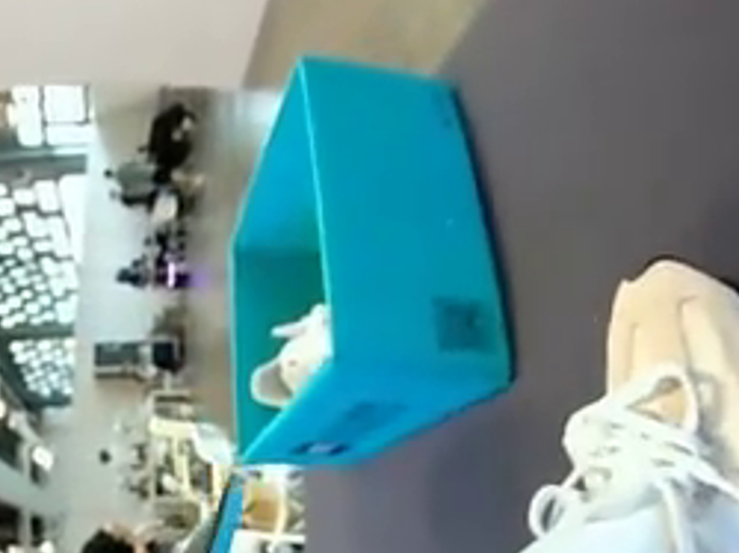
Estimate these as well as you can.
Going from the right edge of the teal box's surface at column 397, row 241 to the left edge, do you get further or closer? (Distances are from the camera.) closer
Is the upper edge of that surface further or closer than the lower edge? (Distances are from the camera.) further
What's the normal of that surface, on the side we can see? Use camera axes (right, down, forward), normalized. [0.38, -0.45, -0.81]
